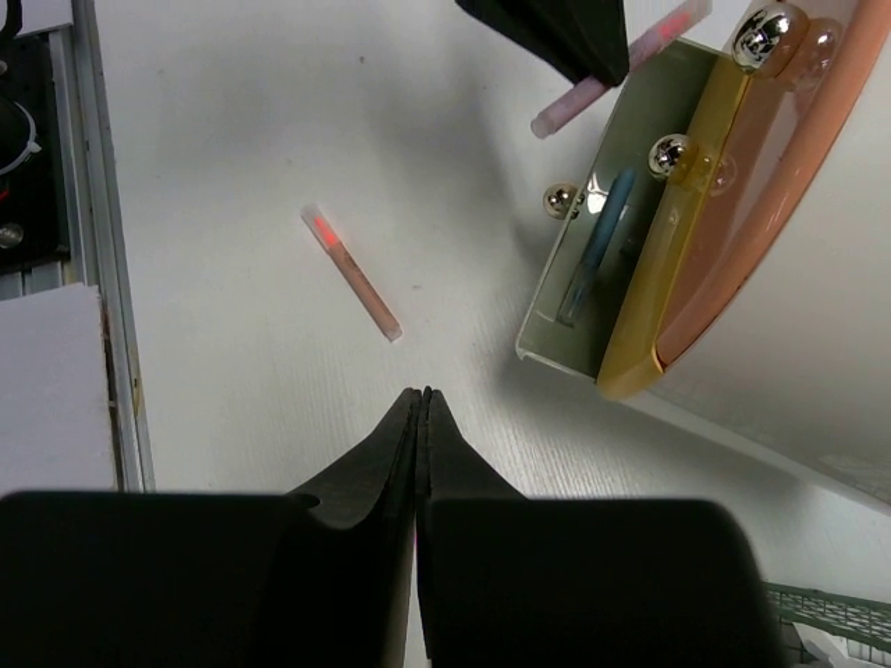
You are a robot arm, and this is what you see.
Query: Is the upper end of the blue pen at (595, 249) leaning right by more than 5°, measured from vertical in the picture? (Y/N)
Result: Y
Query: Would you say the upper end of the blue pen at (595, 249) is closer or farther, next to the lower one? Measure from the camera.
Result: Farther.
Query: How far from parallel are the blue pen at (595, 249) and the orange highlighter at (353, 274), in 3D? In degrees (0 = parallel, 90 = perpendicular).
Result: 59°.
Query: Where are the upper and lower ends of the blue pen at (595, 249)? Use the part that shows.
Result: (628, 168) and (564, 324)
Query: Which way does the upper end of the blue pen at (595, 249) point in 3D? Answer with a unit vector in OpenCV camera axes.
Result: [0.41, -0.90, 0.17]
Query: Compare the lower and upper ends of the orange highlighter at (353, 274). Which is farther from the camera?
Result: Upper.
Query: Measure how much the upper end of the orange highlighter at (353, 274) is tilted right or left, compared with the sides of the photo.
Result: 35° left.
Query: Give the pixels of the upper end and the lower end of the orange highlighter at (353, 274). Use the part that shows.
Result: (306, 206) and (397, 339)
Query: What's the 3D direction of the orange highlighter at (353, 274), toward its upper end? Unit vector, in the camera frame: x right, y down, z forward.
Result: [-0.57, -0.79, 0.22]
